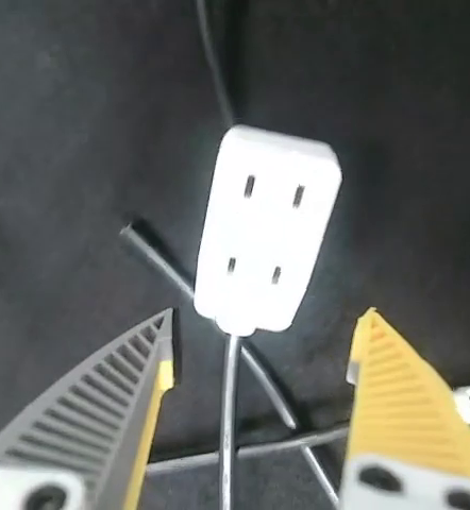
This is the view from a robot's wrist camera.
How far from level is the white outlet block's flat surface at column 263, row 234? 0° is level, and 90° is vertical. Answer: 4°
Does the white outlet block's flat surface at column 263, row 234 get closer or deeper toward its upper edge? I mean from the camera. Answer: Closer
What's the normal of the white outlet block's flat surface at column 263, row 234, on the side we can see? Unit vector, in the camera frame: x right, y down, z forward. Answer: [-0.08, 0.39, -0.92]
